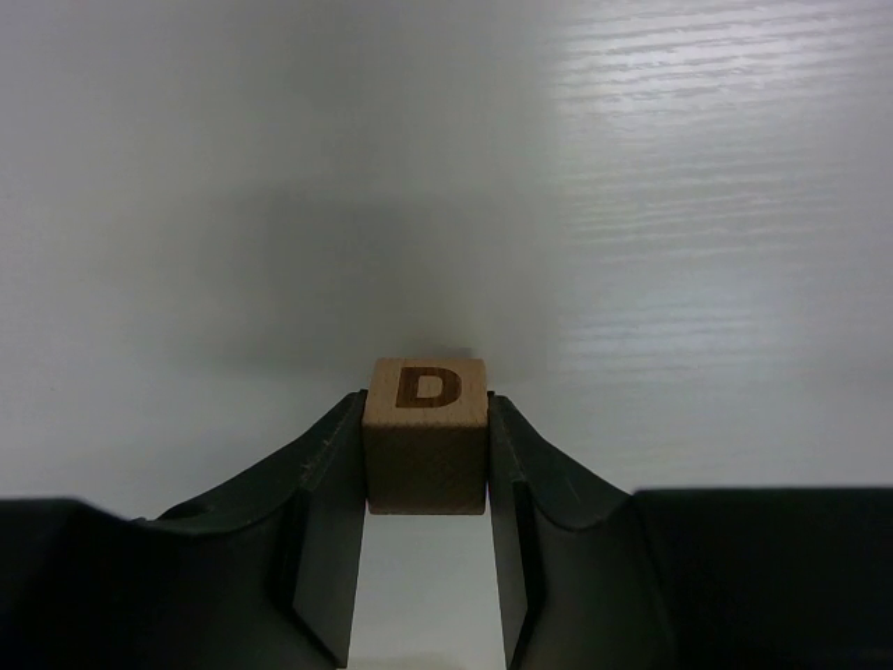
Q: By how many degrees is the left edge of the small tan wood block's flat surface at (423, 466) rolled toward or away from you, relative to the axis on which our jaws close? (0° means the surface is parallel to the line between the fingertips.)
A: 0 deg
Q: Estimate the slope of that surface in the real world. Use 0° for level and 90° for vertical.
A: 4 deg
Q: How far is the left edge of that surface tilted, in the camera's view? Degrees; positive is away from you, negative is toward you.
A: 3
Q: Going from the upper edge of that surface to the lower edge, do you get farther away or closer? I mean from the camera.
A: farther away
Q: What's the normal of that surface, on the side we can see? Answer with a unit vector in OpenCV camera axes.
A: x=-0.01, y=0.41, z=-0.91
